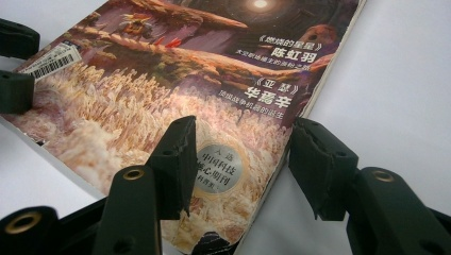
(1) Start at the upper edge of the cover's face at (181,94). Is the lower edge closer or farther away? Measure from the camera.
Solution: Closer.
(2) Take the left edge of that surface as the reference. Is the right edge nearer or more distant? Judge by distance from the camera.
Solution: Nearer.
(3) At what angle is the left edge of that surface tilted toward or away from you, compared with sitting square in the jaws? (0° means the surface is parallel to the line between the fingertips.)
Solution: 8 deg away.
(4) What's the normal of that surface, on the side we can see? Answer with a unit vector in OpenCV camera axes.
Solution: x=-0.13, y=-0.50, z=-0.86
